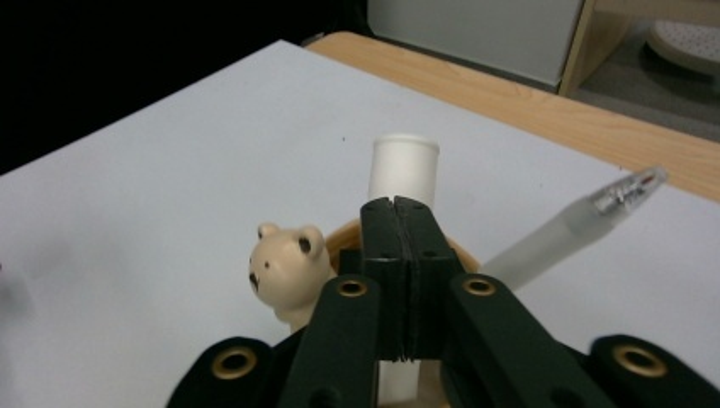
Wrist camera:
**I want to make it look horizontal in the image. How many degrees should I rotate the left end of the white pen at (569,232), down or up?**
turn it up by 33°

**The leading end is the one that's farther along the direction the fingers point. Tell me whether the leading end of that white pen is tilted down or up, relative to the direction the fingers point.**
down

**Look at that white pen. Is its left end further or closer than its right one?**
further

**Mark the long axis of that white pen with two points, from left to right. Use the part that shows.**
(489,285) and (664,170)

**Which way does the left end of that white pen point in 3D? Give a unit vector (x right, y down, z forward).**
(-0.58, 0.61, 0.54)

